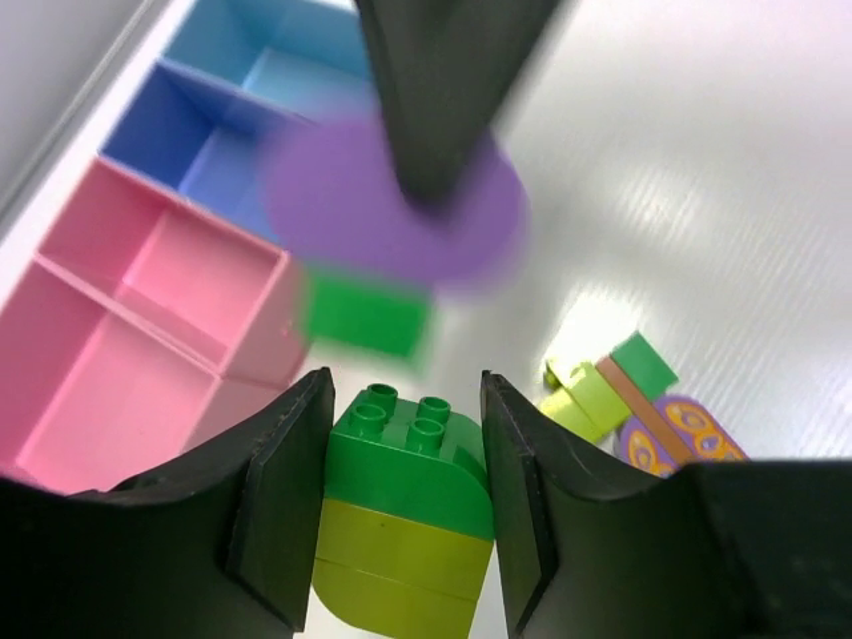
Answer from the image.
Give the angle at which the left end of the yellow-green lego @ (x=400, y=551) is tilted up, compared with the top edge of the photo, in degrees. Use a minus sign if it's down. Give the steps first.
Ends: left (x=315, y=527); right (x=486, y=575)
Result: 16
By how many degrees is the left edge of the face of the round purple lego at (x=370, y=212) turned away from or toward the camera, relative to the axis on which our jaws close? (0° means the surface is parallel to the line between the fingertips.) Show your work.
Normal (right, down, forward): x=-0.11, y=0.10, z=-0.99
Line between the fingertips: x=1.00, y=-0.01, z=-0.01
Result: 6° away.
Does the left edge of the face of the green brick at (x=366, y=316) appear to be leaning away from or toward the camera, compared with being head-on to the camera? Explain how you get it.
Normal (right, down, forward): x=-0.10, y=0.15, z=-0.98
Result: Away.
